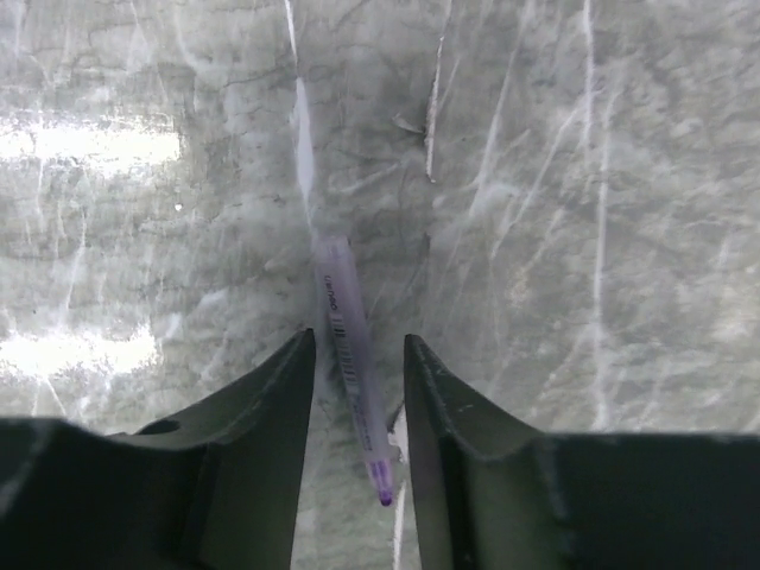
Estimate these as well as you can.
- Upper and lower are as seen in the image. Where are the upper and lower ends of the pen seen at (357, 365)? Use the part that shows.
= (329, 235) and (388, 505)
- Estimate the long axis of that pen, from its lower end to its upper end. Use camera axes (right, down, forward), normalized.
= x=-0.18, y=-0.94, z=-0.30
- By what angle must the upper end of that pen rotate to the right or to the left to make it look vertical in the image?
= Turn it 12° to the right.
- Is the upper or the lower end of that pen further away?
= The lower end.
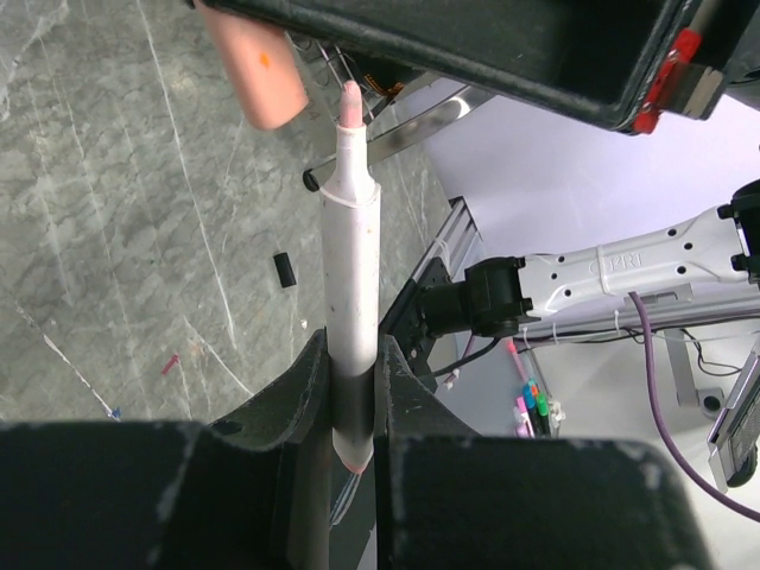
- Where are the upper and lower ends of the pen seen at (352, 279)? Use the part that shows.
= (352, 81) and (352, 474)
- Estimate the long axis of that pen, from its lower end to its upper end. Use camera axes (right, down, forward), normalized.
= x=0.03, y=-0.84, z=-0.54
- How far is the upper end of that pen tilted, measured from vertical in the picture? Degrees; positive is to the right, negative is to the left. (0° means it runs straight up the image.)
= 0
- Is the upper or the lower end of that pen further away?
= The lower end.
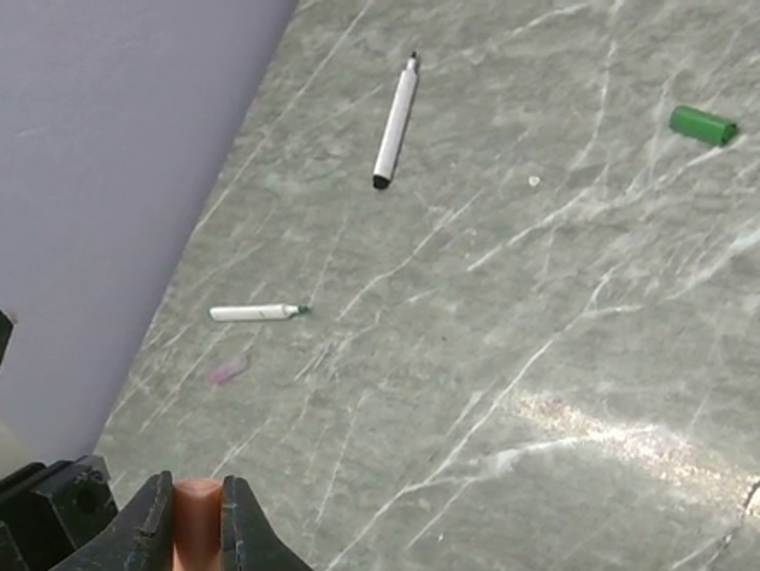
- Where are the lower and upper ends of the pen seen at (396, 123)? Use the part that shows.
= (378, 189) and (416, 52)
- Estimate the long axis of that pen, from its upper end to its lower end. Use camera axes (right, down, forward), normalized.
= x=-0.22, y=0.90, z=-0.39
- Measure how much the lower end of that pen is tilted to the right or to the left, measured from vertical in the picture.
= 15° to the left.
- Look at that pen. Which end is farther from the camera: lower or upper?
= The upper end.
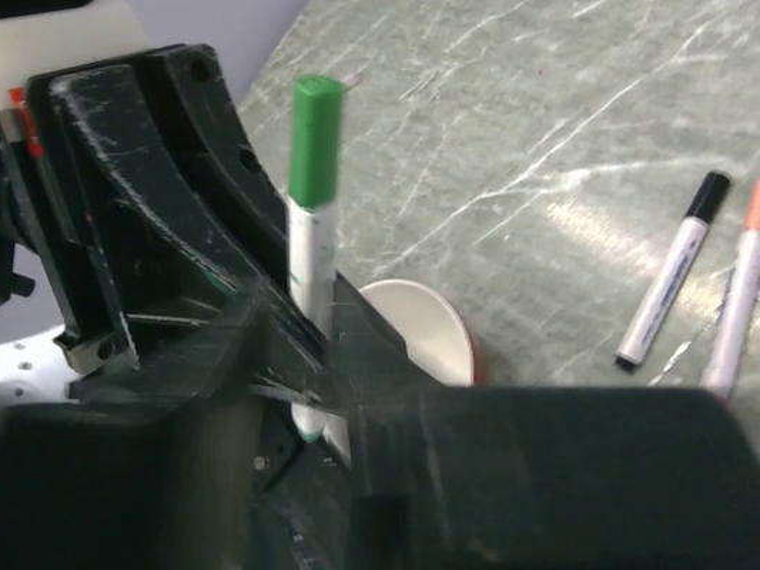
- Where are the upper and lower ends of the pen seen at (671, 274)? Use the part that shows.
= (721, 173) and (623, 370)
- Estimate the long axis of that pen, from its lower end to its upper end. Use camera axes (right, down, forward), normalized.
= x=0.45, y=-0.89, z=-0.04
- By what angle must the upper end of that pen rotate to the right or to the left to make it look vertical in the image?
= Turn it 26° to the left.
